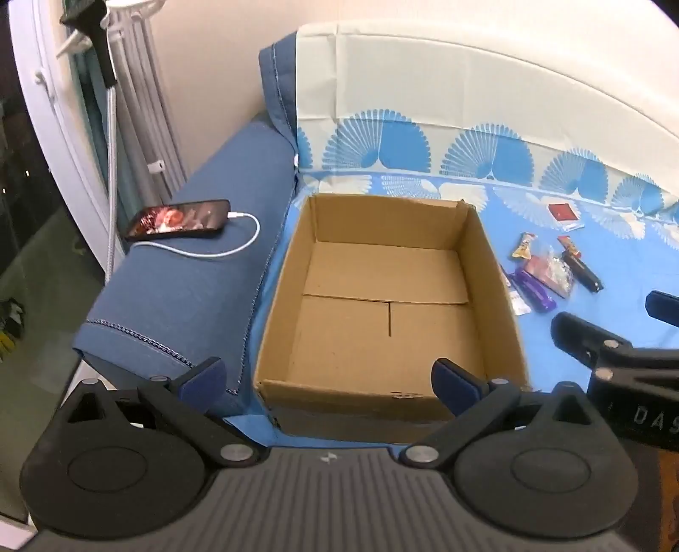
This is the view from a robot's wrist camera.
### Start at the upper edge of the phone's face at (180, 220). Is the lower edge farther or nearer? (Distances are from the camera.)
Nearer.

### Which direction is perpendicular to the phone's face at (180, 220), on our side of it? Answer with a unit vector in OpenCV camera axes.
x=0.04, y=-0.69, z=-0.72

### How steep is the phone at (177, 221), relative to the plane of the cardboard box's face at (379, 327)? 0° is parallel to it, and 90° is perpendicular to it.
4°.

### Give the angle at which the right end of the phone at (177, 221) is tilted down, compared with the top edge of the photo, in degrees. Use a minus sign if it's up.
-7

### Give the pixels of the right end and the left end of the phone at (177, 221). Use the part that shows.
(231, 215) and (124, 228)

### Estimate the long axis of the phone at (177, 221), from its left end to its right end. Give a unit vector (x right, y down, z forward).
x=0.99, y=-0.07, z=0.13

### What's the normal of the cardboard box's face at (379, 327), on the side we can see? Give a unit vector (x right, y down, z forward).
x=-0.02, y=-0.69, z=-0.72

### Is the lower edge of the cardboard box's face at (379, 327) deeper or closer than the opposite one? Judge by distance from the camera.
Closer.

